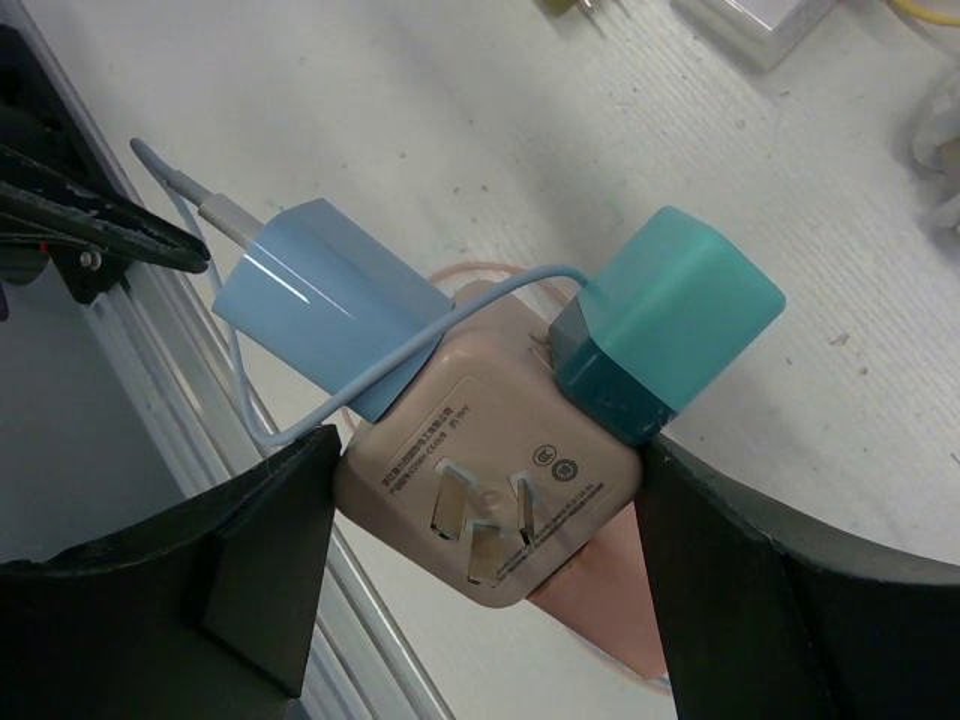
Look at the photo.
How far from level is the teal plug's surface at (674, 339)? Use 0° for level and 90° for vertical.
25 deg.
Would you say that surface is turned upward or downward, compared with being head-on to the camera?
Down.
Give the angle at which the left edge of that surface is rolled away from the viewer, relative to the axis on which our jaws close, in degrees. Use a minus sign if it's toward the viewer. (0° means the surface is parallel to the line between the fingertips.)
3
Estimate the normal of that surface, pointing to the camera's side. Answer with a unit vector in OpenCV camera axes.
(-0.07, 0.34, -0.94)
